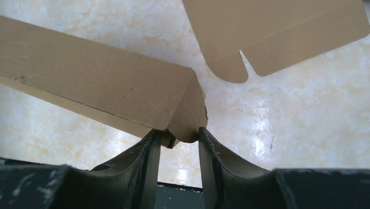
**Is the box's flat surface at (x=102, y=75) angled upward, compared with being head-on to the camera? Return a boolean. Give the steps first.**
Normal (right, down, forward): (0.06, -0.54, -0.84)
Result: True

